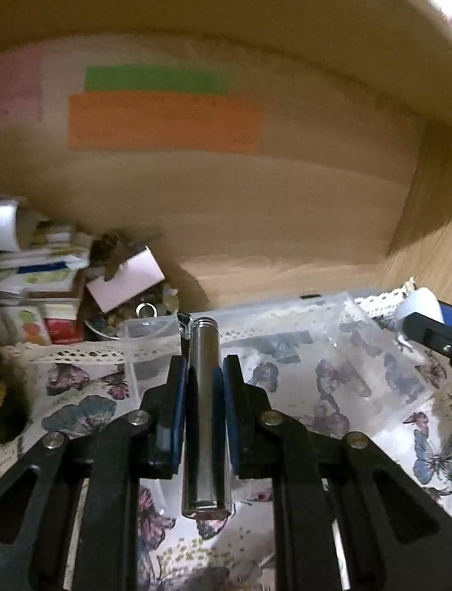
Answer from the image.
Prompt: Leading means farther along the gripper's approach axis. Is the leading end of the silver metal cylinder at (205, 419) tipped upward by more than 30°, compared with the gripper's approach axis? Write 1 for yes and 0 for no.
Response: 0

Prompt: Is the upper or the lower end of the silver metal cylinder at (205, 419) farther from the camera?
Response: Upper.

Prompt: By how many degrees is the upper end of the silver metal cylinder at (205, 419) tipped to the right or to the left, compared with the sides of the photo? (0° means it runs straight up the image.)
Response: 1° left.

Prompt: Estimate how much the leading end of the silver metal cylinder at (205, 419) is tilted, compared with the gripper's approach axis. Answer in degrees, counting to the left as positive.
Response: 0

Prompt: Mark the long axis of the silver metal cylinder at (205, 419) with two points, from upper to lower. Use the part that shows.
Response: (204, 317) and (206, 519)

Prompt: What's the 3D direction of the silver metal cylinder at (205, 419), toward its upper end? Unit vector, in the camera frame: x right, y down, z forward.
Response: (-0.07, -0.51, 0.85)

